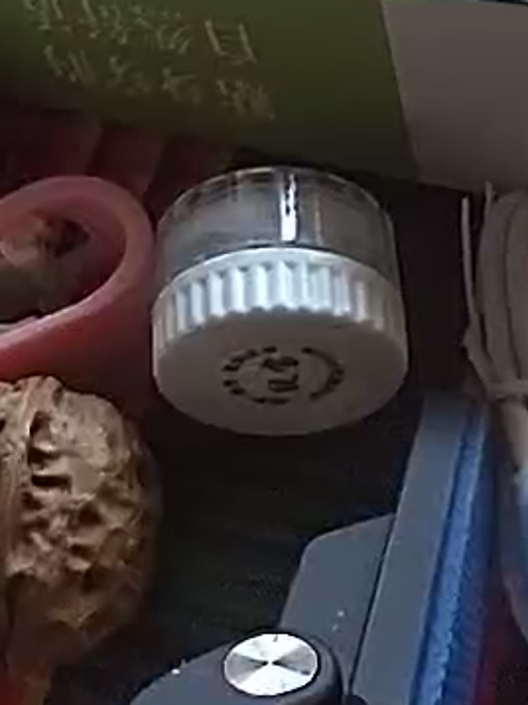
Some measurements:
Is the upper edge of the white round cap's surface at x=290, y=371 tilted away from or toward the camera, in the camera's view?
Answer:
Toward.
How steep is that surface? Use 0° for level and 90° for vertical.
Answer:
82°.
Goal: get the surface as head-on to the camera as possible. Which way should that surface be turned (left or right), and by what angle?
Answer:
Turn it left by 6°.
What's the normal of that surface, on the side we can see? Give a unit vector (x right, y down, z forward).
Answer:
[0.05, 0.79, -0.62]
